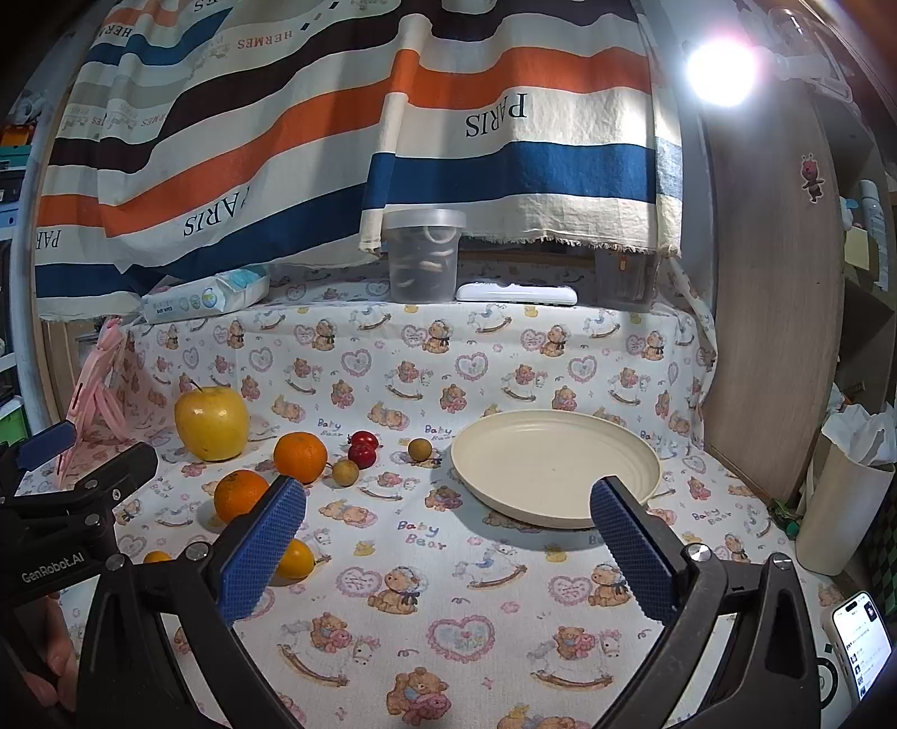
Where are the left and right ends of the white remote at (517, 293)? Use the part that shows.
(456, 291) and (577, 297)
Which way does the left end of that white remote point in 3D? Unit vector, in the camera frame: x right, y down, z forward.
[-0.98, -0.05, 0.19]
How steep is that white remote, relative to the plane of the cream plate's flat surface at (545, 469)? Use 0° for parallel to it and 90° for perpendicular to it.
2 degrees
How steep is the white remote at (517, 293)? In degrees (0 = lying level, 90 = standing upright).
0 degrees
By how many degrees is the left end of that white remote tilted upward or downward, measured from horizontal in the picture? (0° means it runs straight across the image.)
upward by 3 degrees
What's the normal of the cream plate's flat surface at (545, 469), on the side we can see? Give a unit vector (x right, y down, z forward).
[0.01, -0.94, -0.33]
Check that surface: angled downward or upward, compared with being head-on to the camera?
upward
